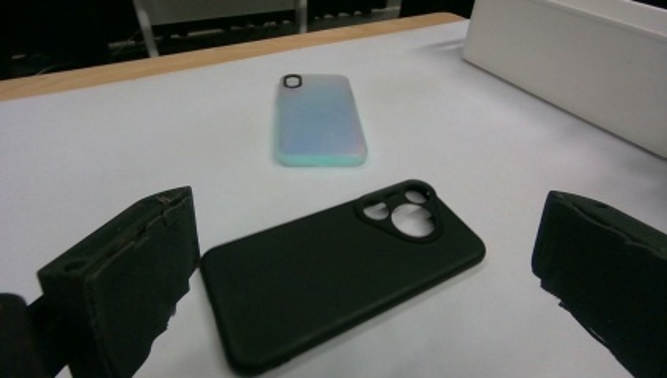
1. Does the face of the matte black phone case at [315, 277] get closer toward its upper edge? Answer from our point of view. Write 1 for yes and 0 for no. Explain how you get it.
Normal (right, down, forward): [0.07, -0.72, -0.69]
Result: 0
